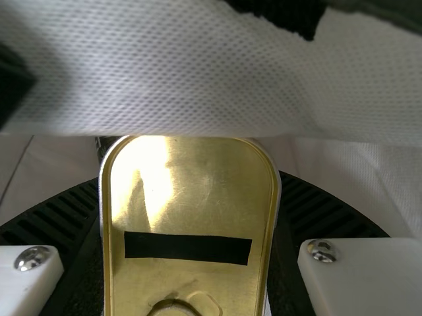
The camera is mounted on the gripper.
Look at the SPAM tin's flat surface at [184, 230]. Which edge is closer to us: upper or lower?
Upper.

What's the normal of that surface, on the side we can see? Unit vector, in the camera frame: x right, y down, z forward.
(0.03, 0.15, -0.99)

